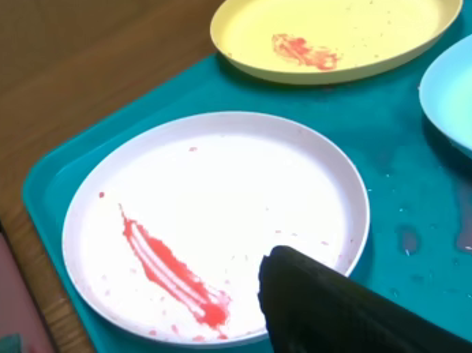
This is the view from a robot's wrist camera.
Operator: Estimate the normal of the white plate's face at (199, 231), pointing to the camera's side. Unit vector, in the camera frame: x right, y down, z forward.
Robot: x=-0.18, y=-0.69, z=-0.70
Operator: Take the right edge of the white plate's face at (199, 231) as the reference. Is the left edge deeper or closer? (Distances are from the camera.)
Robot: deeper
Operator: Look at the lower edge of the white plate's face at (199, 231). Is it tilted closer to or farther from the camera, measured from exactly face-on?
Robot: closer
